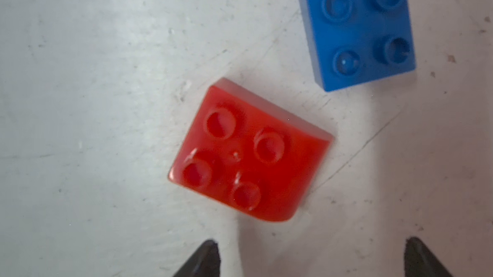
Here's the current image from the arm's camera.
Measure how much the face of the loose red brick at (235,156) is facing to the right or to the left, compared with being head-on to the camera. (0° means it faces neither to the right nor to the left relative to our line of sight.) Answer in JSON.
{"direction": "left", "degrees": 5}
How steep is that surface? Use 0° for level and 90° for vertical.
2°.
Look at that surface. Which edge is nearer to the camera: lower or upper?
The upper edge.
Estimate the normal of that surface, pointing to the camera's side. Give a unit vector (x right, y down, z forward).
x=-0.05, y=0.31, z=-0.95
